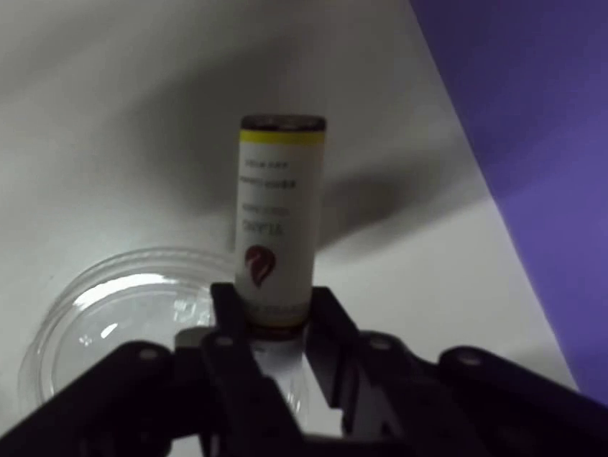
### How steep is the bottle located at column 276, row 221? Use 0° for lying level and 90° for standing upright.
2 deg

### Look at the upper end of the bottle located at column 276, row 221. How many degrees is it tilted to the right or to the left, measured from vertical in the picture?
1 deg right

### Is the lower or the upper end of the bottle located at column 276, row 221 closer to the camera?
upper

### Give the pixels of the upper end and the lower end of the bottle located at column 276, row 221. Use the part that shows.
column 278, row 114 and column 276, row 326

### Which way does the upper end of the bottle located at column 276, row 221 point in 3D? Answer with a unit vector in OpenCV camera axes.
[0.02, -0.97, -0.24]

